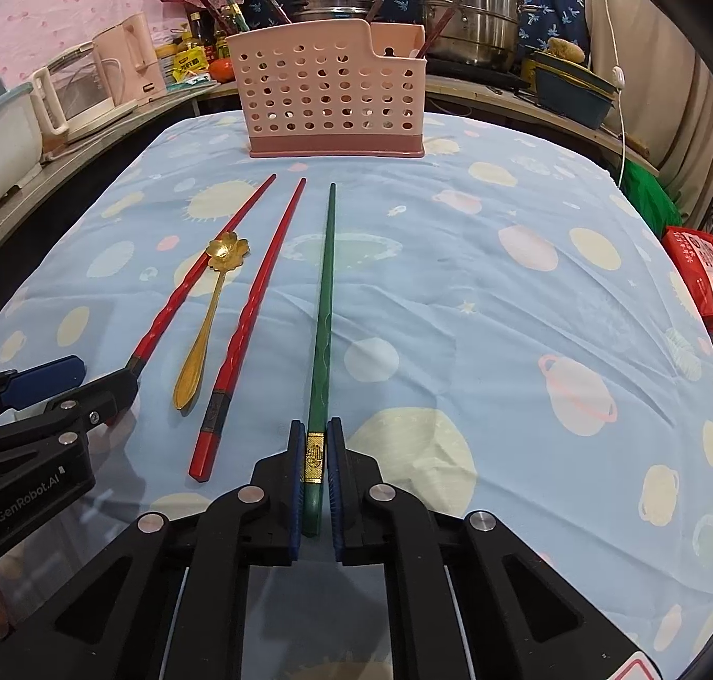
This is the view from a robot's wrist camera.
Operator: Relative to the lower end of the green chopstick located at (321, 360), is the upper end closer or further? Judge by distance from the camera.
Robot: Further
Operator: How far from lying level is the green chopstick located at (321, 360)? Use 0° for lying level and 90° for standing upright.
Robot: 2 deg
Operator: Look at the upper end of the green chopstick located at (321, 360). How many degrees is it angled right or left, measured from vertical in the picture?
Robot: Right by 4 deg
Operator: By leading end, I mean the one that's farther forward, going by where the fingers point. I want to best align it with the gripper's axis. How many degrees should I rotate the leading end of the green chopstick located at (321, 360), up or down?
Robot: Turn it down by 40 deg
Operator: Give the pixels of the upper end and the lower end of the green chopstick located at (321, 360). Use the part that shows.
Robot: (332, 183) and (309, 537)
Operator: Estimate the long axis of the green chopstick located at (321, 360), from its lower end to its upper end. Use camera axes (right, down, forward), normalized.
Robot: [-0.01, -0.79, 0.61]
